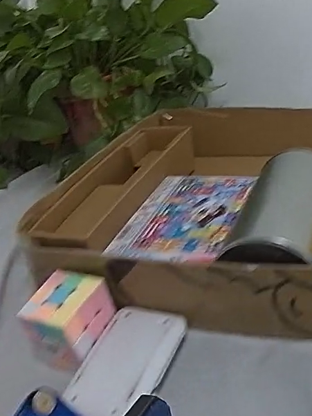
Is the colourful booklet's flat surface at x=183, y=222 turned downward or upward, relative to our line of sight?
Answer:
Up.
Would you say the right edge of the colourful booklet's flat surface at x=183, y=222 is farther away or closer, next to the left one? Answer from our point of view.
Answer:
Closer.
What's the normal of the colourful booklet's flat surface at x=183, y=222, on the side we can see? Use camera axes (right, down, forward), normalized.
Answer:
[-0.22, -0.85, -0.47]
